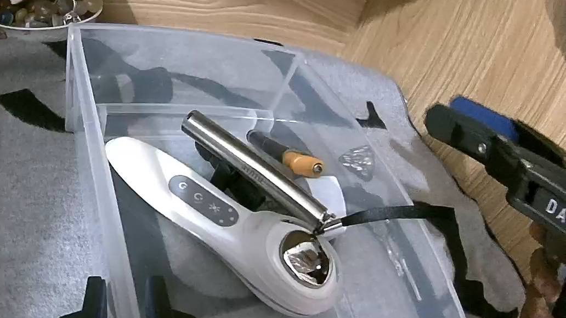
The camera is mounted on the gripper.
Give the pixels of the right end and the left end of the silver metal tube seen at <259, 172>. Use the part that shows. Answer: <330, 230> and <184, 117>
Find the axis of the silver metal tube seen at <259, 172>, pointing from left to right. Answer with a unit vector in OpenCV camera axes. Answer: [0.80, 0.58, -0.16]
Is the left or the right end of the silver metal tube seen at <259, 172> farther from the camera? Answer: left
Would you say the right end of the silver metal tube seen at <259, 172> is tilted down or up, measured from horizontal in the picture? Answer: down
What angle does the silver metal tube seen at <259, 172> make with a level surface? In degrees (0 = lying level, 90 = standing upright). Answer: 5 deg
